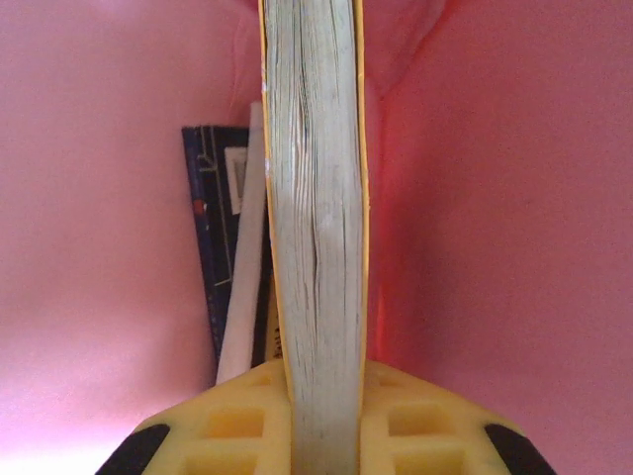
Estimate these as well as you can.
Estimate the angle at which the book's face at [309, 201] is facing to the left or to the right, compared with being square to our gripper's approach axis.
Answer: 1° to the right
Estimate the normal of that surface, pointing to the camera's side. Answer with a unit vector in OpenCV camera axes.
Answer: [0.01, 0.05, -1.00]
